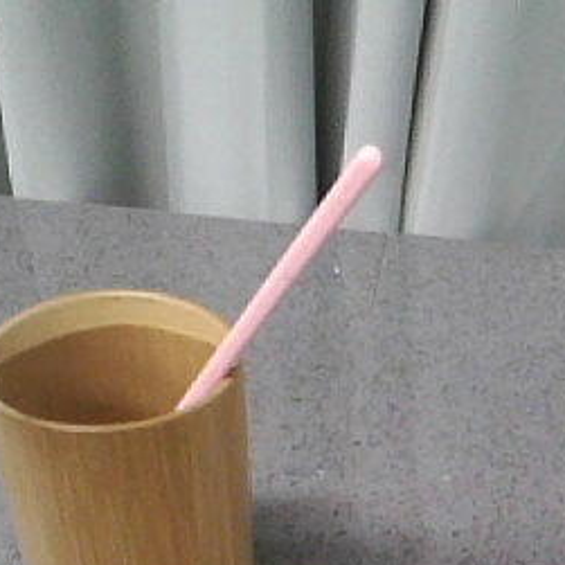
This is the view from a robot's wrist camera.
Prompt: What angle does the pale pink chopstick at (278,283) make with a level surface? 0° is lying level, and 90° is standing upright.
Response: 58°.

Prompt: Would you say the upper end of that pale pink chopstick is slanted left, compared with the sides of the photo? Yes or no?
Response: No.

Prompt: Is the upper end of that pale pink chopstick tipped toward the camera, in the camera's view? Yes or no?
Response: Yes.

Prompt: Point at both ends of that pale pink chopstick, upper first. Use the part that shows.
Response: (376,149) and (182,413)

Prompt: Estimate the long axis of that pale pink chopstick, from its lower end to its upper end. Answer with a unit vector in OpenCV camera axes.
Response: x=0.51, y=-0.67, z=-0.54

